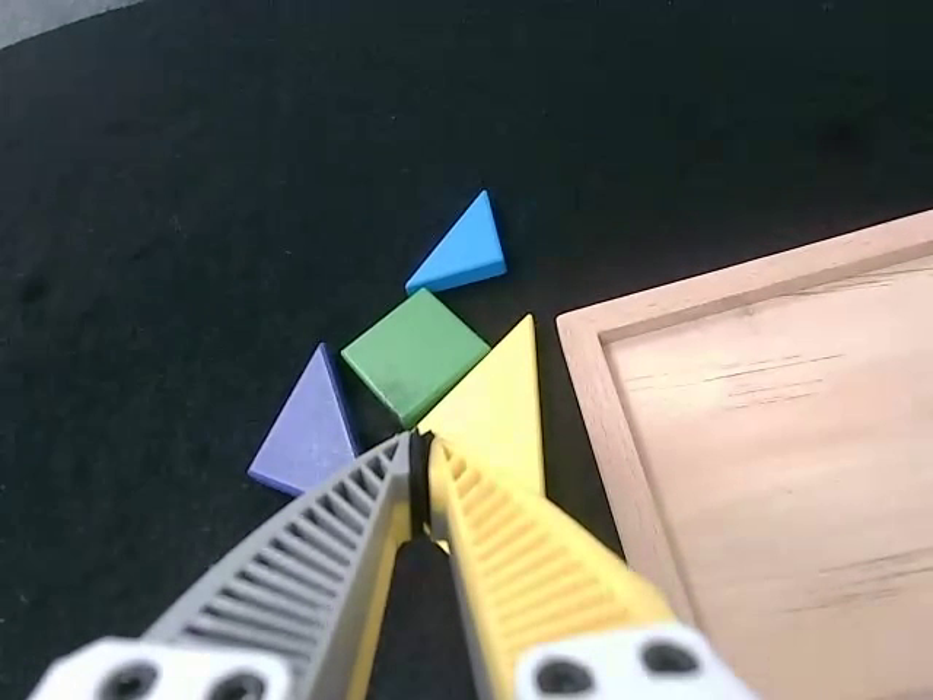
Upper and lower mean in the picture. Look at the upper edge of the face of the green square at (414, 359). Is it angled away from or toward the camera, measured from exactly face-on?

Away.

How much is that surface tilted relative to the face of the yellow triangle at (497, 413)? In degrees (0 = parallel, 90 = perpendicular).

1 deg.

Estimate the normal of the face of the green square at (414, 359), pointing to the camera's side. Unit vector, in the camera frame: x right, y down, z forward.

[-0.18, -0.49, -0.85]

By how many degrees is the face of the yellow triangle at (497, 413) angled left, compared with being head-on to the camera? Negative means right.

8

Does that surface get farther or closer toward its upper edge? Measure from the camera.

Farther.

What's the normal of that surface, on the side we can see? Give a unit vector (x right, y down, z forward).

[-0.17, -0.49, -0.86]

